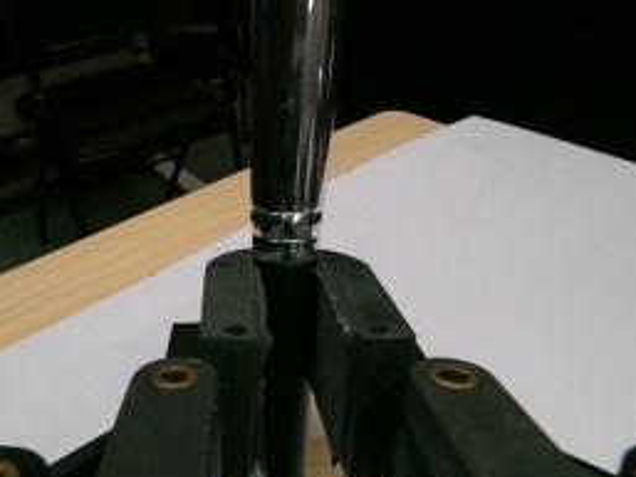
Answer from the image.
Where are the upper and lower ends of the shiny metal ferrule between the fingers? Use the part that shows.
(294, 1) and (287, 260)
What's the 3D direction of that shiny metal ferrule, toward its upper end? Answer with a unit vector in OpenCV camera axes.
(0.05, -0.93, -0.37)
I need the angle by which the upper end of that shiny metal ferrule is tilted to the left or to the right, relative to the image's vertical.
2° to the right
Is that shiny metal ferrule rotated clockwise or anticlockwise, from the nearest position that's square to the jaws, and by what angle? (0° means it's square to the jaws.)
0°
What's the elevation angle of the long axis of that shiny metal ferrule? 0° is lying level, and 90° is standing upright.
77°
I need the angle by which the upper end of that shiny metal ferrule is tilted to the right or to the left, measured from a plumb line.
0°
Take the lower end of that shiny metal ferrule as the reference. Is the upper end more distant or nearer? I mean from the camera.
nearer
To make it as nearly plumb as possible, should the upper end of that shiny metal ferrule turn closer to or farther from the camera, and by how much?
turn it 13° closer to the camera
